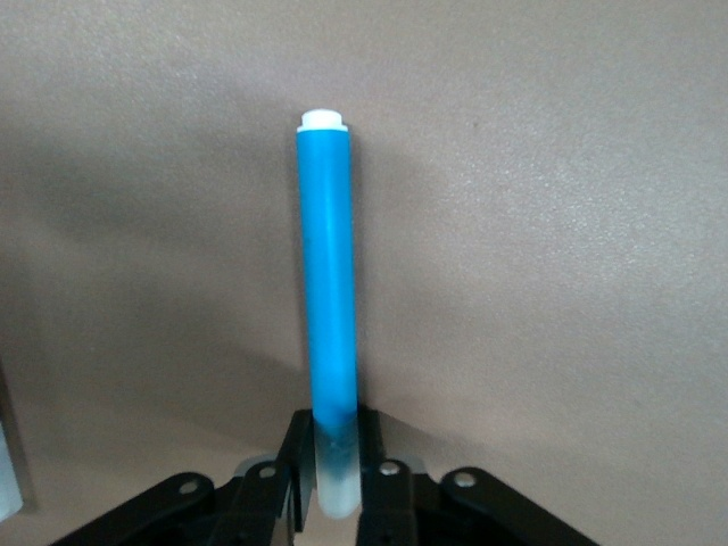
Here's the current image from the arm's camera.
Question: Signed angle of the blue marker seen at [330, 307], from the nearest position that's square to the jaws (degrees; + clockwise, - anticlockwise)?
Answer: -1

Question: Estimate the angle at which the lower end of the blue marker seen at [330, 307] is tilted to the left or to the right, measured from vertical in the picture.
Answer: 3 deg right.

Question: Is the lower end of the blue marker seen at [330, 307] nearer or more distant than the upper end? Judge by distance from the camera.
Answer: More distant.

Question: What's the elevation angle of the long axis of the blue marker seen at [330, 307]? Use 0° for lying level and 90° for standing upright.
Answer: 2 deg.

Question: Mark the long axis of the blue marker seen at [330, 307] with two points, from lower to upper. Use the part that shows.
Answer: [342, 517] and [320, 109]

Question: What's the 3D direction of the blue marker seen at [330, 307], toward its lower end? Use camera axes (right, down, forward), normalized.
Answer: (0.03, 0.97, 0.24)

